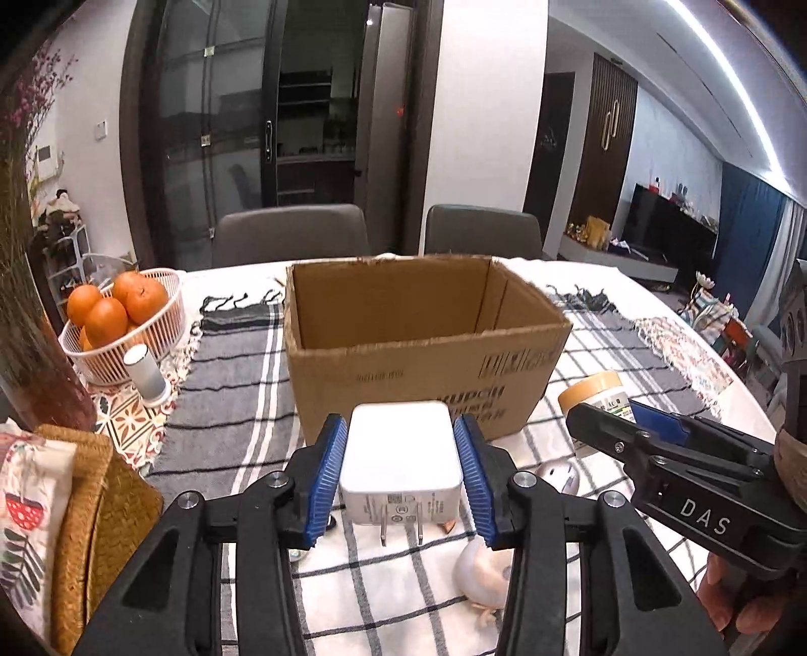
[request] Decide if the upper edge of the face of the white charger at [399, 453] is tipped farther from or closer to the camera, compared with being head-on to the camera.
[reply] Farther.
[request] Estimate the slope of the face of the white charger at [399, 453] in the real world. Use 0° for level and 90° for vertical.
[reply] 11 degrees.
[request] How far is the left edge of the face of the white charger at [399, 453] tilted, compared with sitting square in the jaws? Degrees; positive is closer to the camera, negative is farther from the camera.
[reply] -7
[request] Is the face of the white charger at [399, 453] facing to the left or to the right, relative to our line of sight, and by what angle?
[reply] 7 degrees left.
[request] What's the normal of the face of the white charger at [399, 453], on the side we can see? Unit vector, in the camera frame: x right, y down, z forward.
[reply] (-0.09, -0.78, -0.62)
